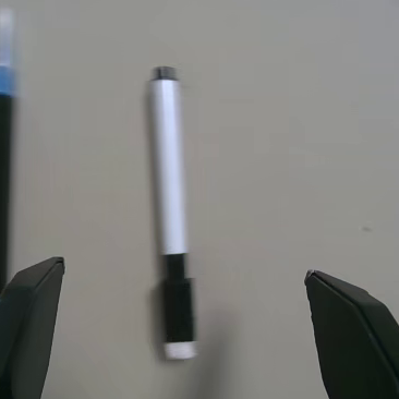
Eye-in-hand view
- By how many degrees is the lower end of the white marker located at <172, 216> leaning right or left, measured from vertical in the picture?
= 3° right
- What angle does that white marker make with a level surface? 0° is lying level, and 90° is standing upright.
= 1°
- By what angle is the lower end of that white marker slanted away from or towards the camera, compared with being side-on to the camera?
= 4° towards
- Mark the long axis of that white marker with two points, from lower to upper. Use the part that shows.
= <181, 359> and <164, 66>
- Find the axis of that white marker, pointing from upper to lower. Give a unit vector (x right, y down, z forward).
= (0.06, 0.99, -0.09)
